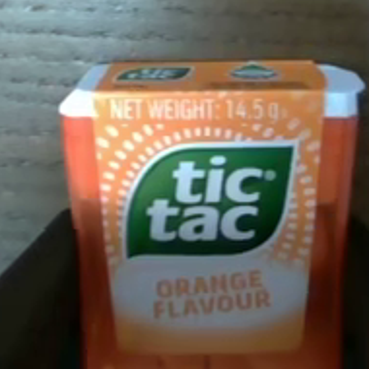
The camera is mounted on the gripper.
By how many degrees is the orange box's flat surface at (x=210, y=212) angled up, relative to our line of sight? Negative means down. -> -25
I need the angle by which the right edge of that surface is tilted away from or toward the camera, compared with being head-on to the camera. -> 0°
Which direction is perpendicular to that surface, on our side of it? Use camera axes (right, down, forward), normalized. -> (-0.03, 0.38, -0.93)
